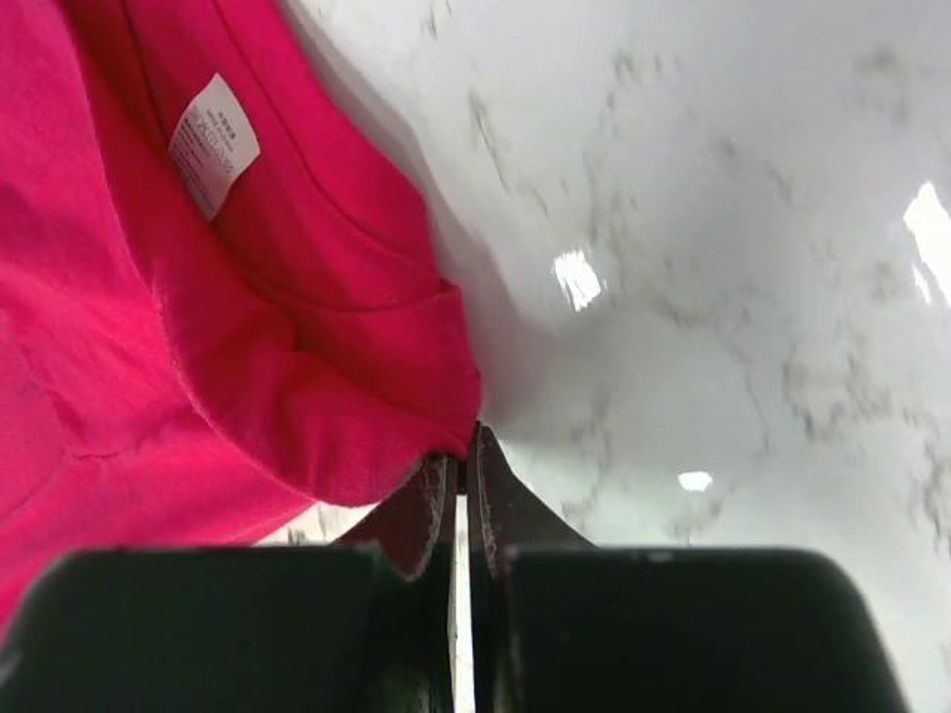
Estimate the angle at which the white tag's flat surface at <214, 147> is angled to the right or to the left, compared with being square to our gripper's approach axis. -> left by 23 degrees
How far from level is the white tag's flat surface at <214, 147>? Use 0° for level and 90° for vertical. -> 10 degrees
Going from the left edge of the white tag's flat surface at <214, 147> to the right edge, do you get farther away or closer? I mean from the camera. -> closer
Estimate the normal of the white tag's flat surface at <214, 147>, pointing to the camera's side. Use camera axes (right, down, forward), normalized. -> x=-0.33, y=0.32, z=-0.89
